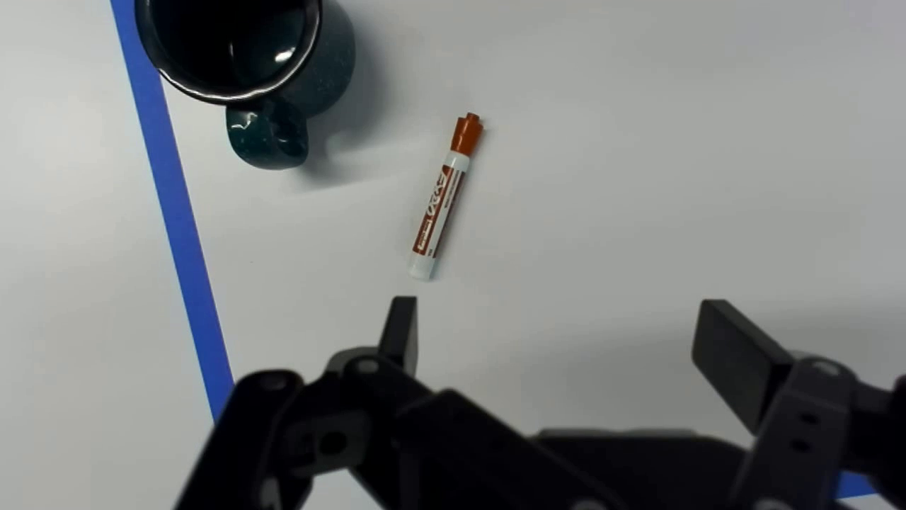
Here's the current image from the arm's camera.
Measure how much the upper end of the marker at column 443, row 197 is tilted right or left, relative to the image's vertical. 21 degrees right.
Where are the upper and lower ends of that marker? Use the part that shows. column 474, row 114 and column 413, row 277
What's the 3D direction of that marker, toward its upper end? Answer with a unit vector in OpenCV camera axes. x=0.35, y=-0.92, z=-0.14
